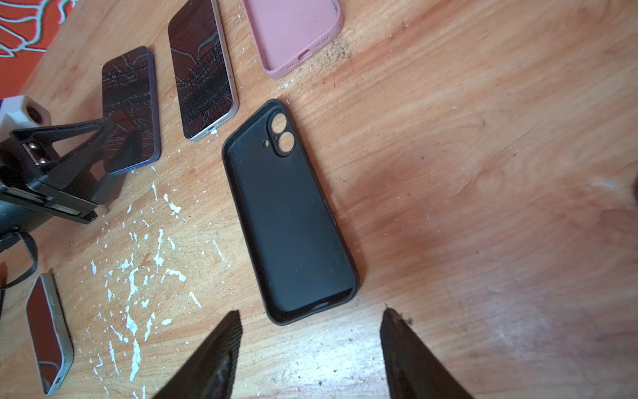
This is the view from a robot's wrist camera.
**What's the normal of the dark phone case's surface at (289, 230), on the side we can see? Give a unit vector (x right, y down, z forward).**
x=-0.41, y=-0.07, z=-0.91

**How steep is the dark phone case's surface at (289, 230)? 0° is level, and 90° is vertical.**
1°.

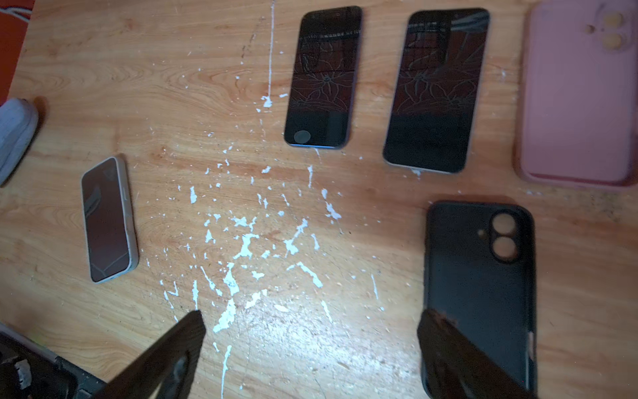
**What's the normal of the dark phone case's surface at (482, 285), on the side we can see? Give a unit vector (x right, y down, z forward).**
x=-0.25, y=-0.11, z=-0.96

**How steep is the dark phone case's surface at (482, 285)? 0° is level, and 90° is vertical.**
0°.

